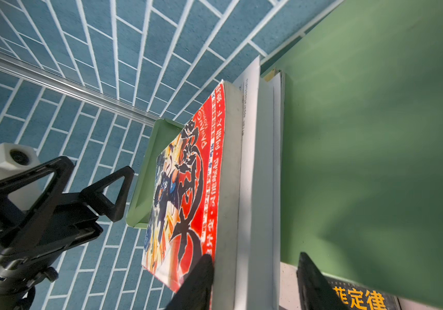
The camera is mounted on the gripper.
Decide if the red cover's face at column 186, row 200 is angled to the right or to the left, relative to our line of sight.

left

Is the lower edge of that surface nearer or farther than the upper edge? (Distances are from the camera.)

nearer

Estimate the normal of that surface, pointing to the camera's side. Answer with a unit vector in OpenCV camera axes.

x=-0.85, y=-0.24, z=-0.46

